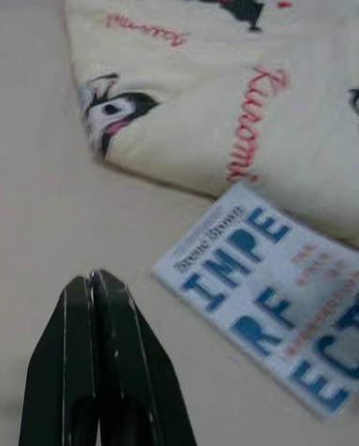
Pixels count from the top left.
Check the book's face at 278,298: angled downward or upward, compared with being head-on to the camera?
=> up
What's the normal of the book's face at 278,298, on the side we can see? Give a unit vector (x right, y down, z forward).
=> (0.05, -0.43, -0.90)
